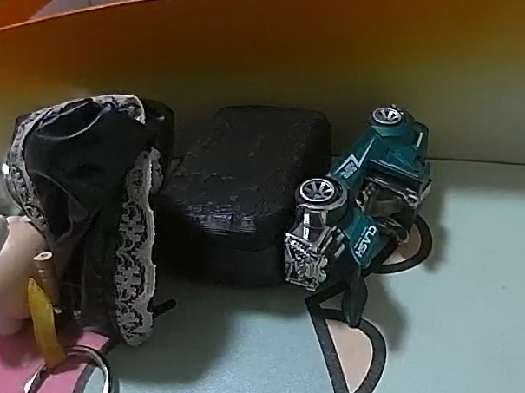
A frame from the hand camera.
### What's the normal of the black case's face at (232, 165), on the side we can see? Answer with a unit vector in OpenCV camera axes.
(-0.13, -0.75, -0.64)

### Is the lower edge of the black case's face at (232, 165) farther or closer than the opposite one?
closer

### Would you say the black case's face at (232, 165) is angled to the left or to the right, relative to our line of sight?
left

